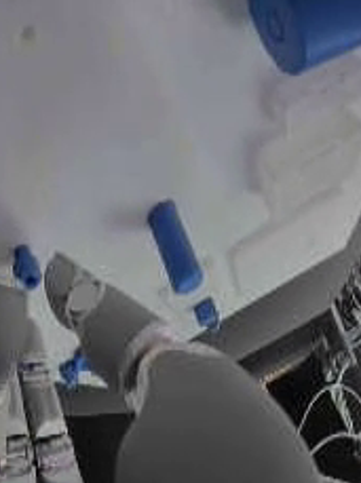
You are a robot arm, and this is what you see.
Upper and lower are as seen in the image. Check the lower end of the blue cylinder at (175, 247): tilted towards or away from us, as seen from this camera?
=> towards
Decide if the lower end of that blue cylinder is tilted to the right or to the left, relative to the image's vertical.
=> right
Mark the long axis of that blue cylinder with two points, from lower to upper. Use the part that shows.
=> (191, 290) and (158, 204)
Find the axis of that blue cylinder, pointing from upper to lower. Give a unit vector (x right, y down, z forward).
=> x=0.38, y=0.79, z=-0.48
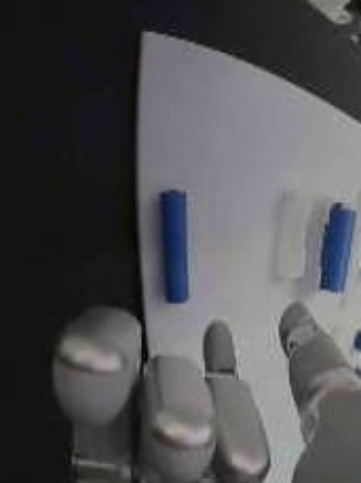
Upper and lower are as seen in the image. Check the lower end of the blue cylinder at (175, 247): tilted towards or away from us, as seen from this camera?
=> away
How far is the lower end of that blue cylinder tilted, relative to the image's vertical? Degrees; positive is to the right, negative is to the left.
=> 3
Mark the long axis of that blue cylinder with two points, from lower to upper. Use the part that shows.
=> (178, 302) and (173, 190)
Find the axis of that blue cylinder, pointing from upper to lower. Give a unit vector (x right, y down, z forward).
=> x=0.06, y=0.98, z=0.17
